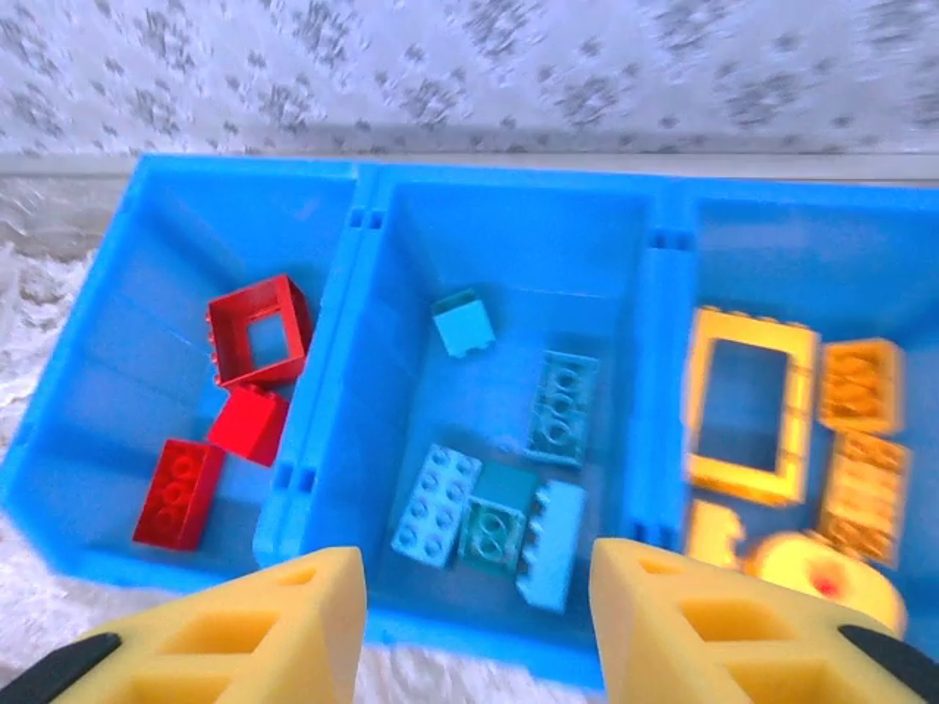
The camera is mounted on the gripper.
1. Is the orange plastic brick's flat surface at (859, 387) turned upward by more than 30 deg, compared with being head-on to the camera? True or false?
false
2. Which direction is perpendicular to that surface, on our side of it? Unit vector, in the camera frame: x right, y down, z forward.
[-0.56, -0.33, -0.76]
